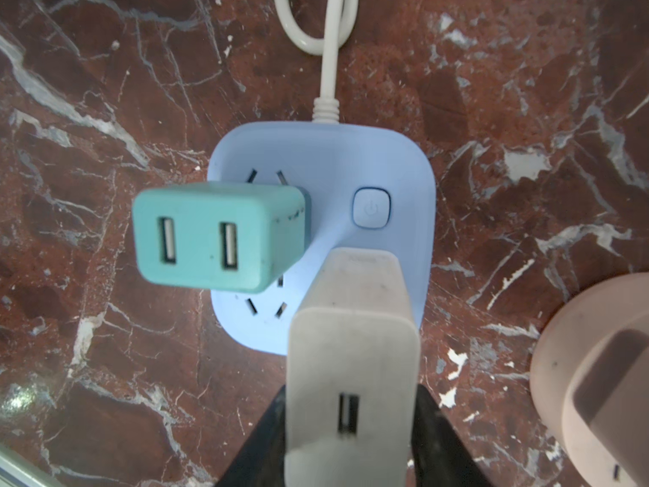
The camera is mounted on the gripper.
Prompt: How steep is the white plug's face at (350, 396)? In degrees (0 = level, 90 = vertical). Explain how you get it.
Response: Normal (right, down, forward): x=-0.15, y=0.19, z=-0.97
Up: x=-0.18, y=0.23, z=-0.96
Result: 3 degrees

